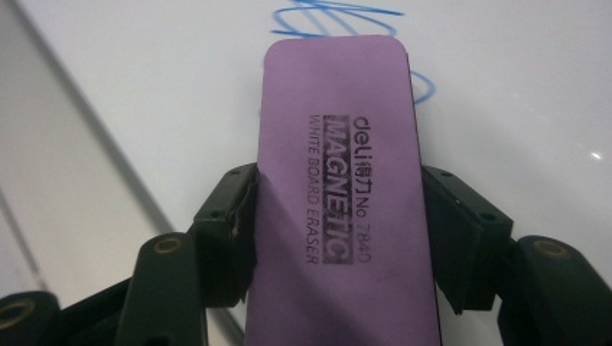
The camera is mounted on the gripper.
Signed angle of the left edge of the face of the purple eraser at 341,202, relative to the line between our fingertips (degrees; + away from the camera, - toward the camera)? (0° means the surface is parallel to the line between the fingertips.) 5
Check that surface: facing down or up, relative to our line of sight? Up.
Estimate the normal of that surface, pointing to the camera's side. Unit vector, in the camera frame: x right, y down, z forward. x=-0.08, y=-0.32, z=-0.94
